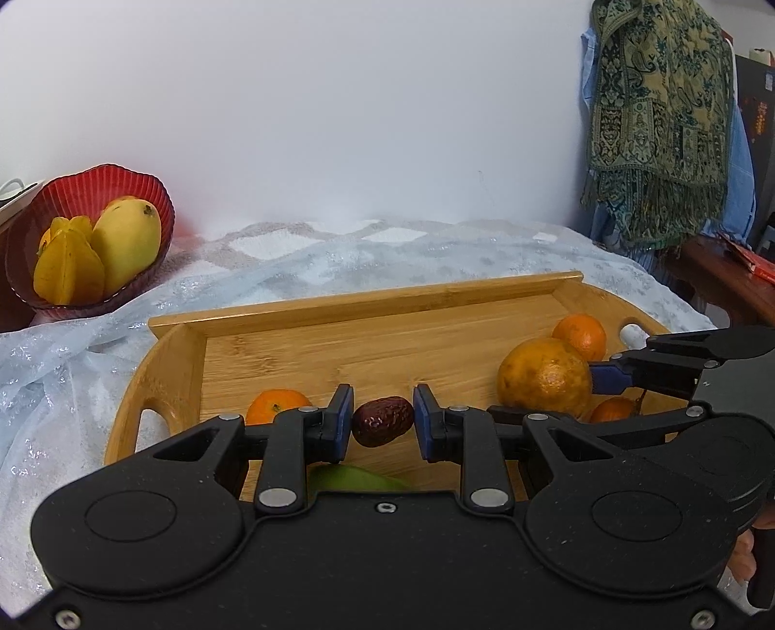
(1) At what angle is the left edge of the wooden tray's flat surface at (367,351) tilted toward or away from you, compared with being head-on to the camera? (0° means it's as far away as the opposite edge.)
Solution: 3 degrees toward me
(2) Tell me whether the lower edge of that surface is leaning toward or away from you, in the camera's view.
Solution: toward me
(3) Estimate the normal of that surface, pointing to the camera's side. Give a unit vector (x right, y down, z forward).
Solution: [0.07, -0.80, -0.59]
